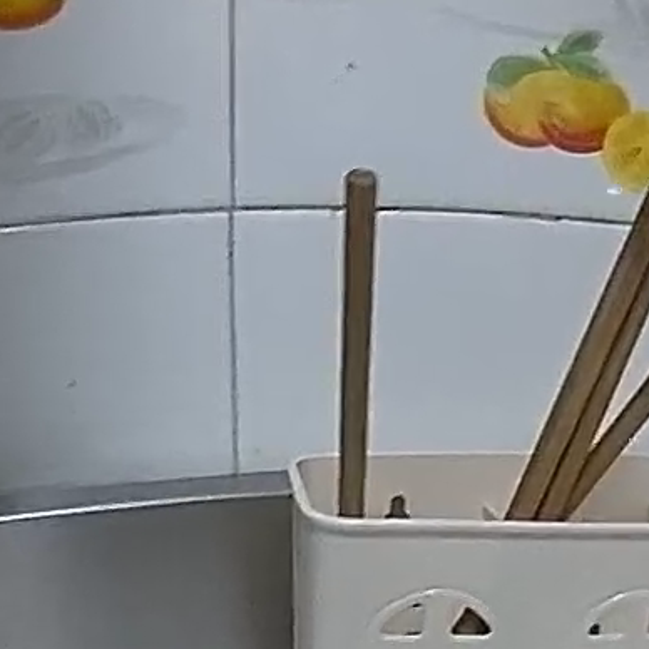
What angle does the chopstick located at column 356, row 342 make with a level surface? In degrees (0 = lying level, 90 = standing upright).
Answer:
69°
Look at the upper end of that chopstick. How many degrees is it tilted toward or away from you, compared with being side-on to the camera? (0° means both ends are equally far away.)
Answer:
32° toward
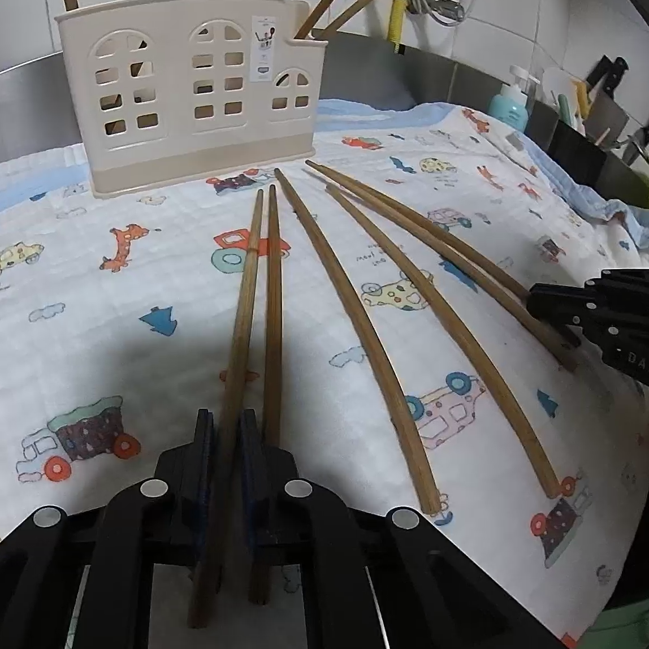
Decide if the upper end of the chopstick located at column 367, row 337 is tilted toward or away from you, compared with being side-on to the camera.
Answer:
Away
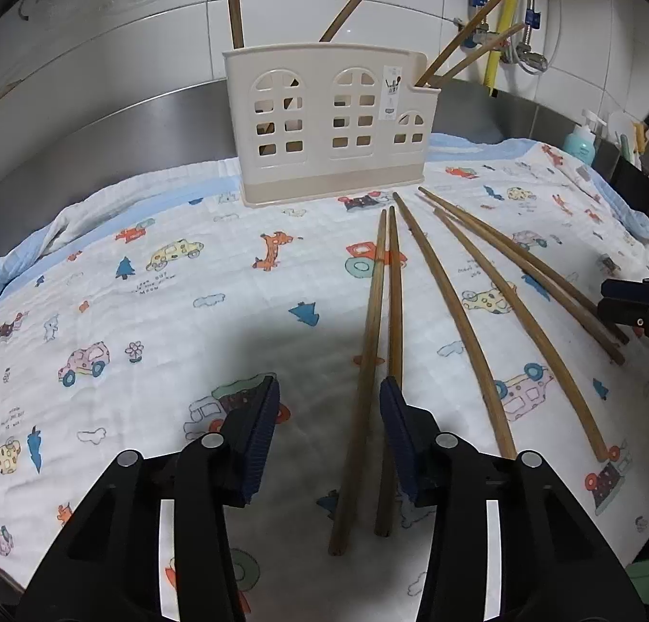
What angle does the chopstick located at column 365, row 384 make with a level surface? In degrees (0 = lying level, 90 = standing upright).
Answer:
0°
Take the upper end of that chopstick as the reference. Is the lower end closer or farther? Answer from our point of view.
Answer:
Closer
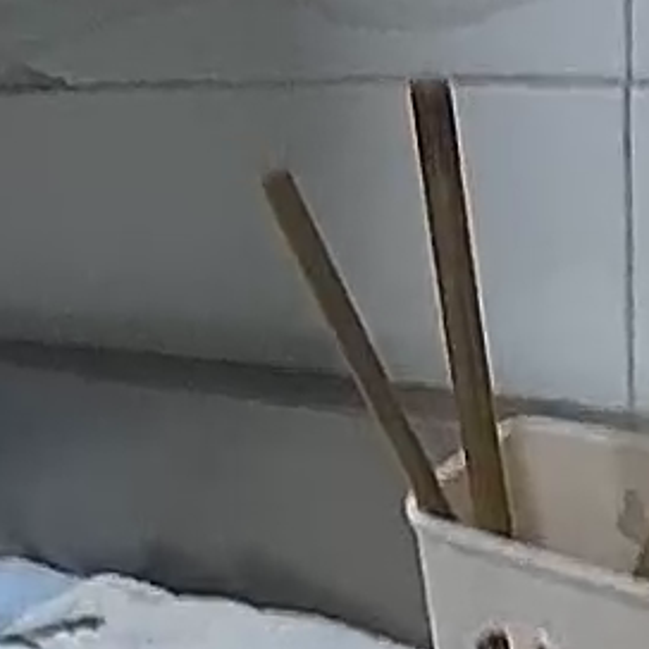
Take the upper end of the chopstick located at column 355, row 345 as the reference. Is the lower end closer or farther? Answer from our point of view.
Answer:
Farther
